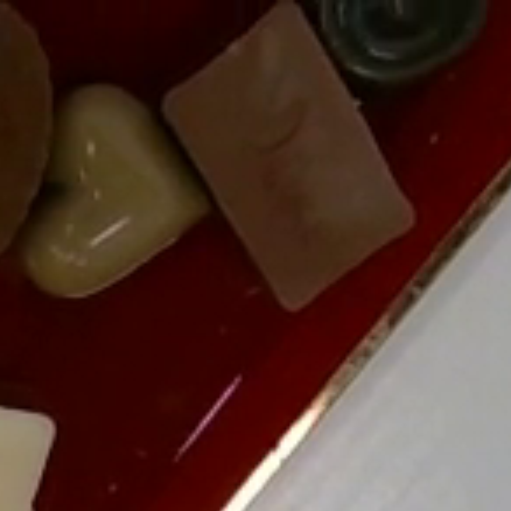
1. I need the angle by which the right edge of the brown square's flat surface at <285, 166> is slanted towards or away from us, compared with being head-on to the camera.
Away from us by 11 degrees.
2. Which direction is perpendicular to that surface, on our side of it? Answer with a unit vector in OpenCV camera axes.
[0.18, 0.07, -0.98]
